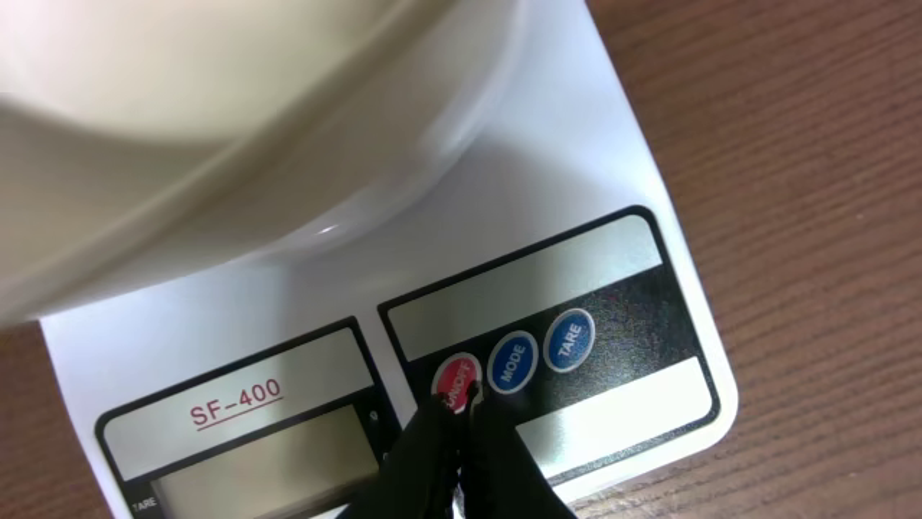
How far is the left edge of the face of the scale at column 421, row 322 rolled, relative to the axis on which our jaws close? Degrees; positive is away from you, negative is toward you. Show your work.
Normal (right, down, forward): (0.00, 0.02, -1.00)
Line between the fingertips: (1.00, 0.01, -0.01)
Result: 0

